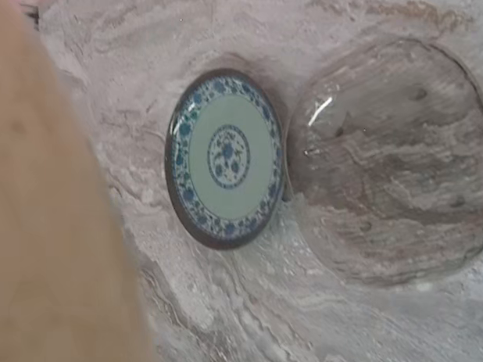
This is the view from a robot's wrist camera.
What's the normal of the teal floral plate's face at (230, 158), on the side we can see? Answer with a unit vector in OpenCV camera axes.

(-0.70, 0.04, -0.72)

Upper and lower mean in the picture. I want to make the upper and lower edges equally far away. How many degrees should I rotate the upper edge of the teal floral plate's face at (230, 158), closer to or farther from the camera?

turn it 1° farther from the camera

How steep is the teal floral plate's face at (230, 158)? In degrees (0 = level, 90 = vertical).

0°

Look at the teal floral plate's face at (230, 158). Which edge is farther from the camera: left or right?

left

